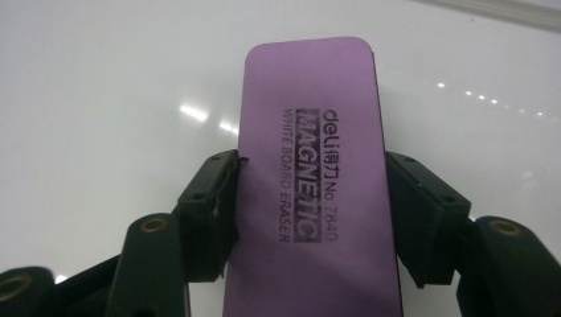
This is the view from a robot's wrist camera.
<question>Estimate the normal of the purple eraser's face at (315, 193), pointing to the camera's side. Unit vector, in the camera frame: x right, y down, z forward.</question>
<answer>[-0.13, -0.30, -0.95]</answer>
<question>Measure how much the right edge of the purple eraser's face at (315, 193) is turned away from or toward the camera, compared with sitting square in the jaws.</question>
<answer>8° toward</answer>
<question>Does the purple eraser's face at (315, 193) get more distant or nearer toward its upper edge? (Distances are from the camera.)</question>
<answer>more distant</answer>
